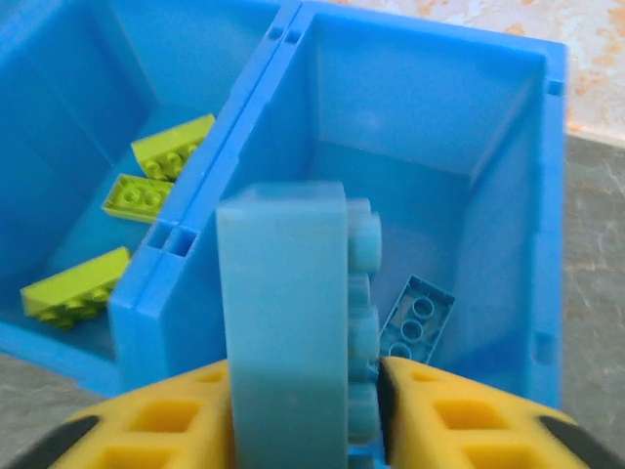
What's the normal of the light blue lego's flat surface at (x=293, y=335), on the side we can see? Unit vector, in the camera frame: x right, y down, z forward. [0.02, 0.24, -0.97]
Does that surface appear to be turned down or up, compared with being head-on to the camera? down
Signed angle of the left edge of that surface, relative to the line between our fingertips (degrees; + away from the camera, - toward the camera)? -2
